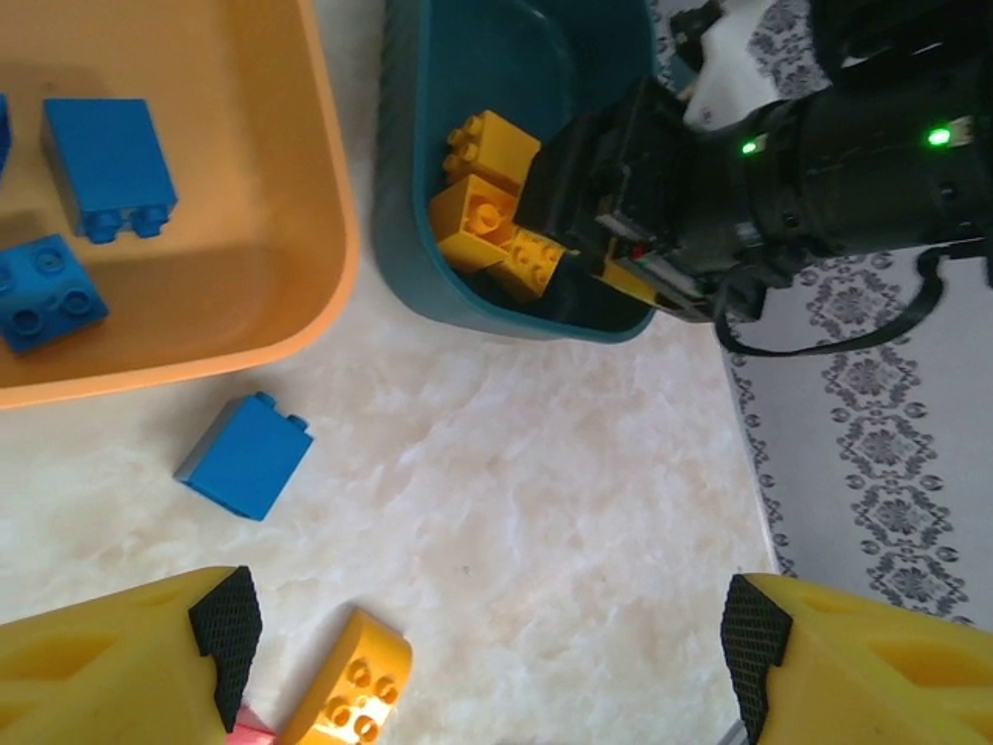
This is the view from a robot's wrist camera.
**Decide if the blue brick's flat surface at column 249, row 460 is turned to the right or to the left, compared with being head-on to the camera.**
To the right

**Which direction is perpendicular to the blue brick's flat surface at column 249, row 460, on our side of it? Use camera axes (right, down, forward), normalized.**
x=0.61, y=-0.13, z=-0.78

